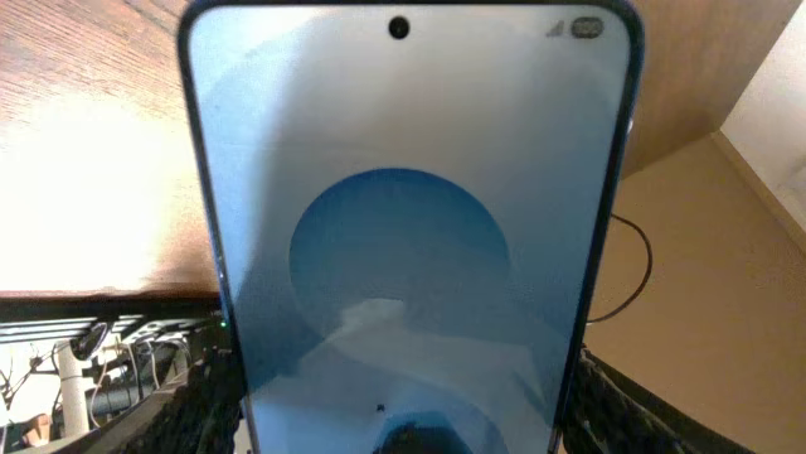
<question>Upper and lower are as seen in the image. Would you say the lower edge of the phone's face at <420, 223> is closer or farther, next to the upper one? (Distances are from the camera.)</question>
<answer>Farther.</answer>
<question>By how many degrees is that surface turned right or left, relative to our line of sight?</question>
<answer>1° left.</answer>
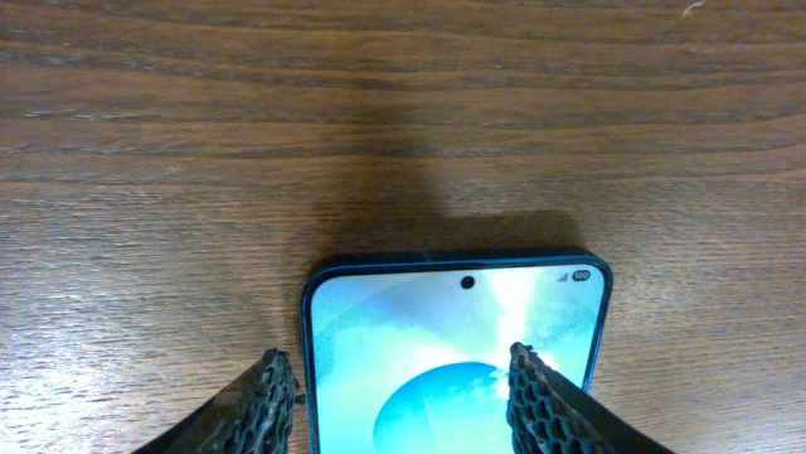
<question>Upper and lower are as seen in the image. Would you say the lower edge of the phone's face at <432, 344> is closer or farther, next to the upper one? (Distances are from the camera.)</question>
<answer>Farther.</answer>
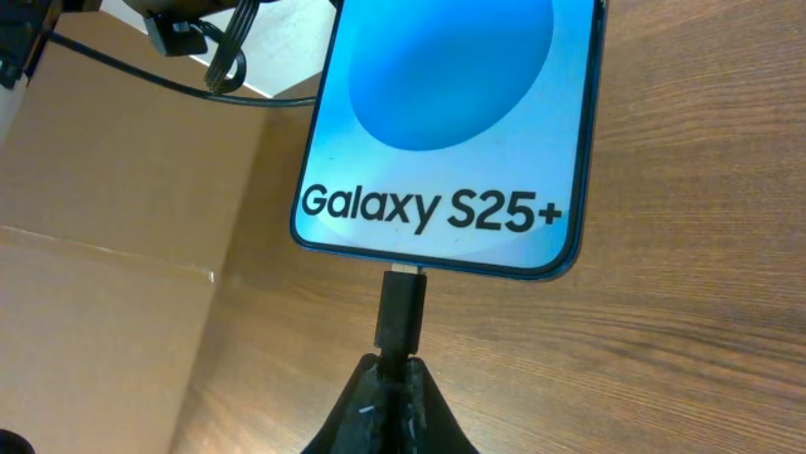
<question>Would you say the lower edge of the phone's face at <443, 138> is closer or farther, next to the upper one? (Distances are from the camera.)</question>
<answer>Closer.</answer>
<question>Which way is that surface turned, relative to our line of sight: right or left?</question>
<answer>Left.</answer>
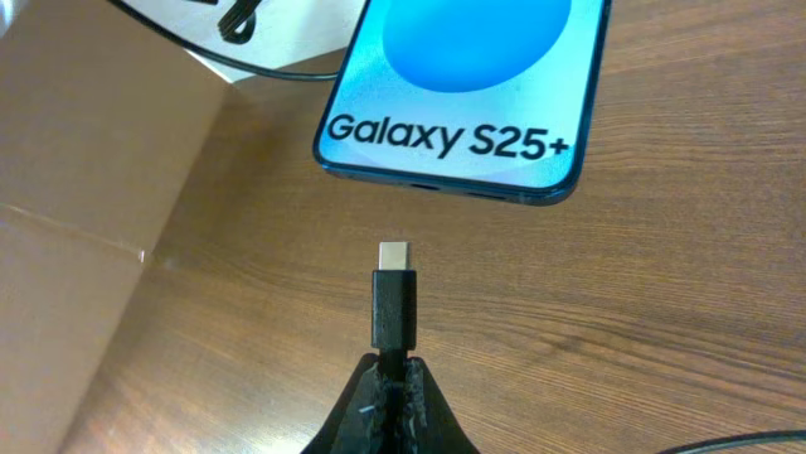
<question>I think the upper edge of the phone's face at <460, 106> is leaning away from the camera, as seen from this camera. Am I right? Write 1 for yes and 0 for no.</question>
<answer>1</answer>
